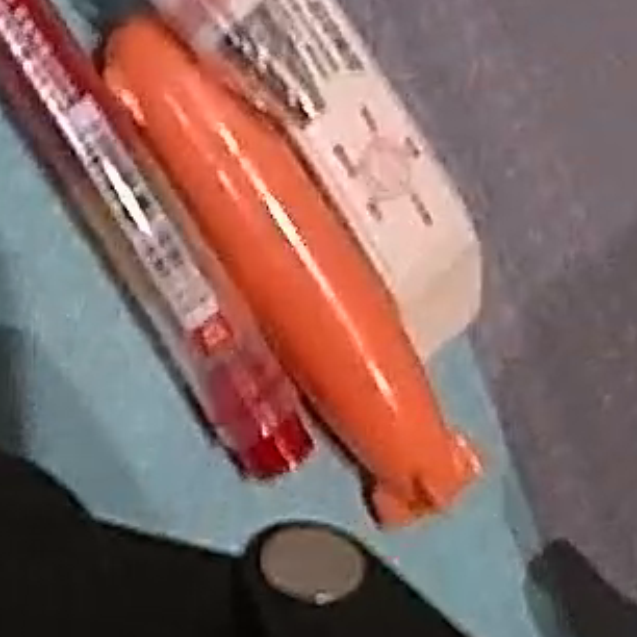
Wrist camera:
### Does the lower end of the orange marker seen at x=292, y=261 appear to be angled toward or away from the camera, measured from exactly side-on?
away

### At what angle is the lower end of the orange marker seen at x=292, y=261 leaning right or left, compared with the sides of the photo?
right by 34 degrees

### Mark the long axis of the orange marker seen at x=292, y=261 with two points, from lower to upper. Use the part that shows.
x=448, y=505 and x=124, y=21

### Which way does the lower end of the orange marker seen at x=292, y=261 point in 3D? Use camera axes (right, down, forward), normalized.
(0.56, 0.80, 0.23)

